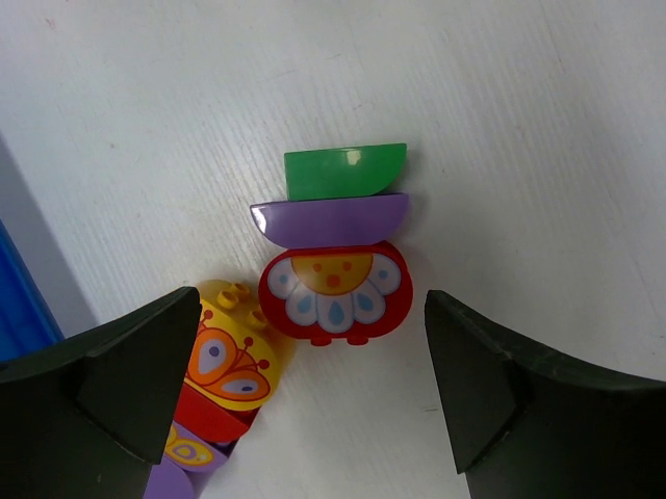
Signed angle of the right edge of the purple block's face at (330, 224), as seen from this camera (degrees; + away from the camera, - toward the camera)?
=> -7
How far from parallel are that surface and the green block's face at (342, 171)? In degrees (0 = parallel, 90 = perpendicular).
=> 0 degrees
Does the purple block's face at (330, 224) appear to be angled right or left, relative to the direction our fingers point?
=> Left
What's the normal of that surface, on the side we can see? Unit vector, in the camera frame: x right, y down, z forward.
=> [-0.11, 0.16, -0.98]
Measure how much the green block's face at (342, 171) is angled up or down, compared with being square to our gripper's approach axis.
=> Up by 41 degrees
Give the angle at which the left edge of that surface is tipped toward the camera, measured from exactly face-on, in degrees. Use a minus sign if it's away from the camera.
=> -5
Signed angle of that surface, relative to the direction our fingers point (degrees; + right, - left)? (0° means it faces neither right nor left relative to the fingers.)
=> -9
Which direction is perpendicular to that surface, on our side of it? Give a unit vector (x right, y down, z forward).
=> [-0.11, 0.16, -0.98]
